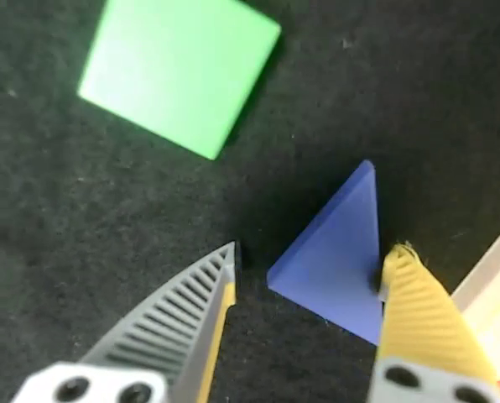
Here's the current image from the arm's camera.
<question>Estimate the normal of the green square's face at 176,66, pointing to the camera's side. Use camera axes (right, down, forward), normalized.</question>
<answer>[-0.02, 0.42, -0.91]</answer>
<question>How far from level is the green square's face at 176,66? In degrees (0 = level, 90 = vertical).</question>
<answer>2°</answer>
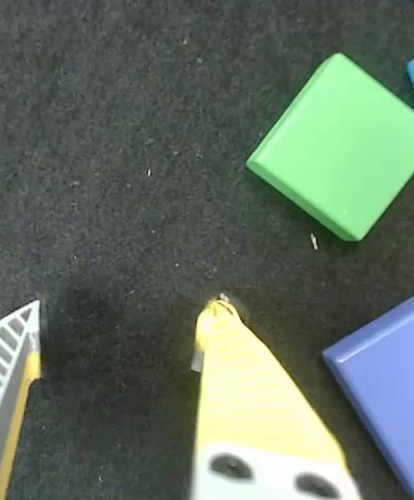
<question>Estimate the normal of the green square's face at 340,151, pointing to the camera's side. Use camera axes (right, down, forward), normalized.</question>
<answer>[0.24, 0.03, -0.97]</answer>
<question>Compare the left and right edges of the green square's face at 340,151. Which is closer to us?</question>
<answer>Left</answer>
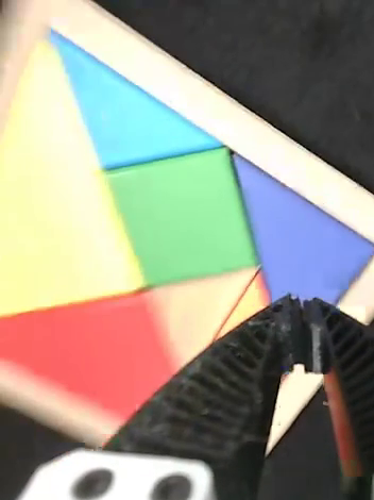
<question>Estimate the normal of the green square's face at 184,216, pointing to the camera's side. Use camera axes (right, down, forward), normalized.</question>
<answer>[-0.28, 0.30, -0.91]</answer>
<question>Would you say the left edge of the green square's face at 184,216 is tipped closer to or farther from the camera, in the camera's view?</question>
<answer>Farther</answer>
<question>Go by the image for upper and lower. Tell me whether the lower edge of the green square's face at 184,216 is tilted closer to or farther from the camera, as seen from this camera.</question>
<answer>Farther</answer>
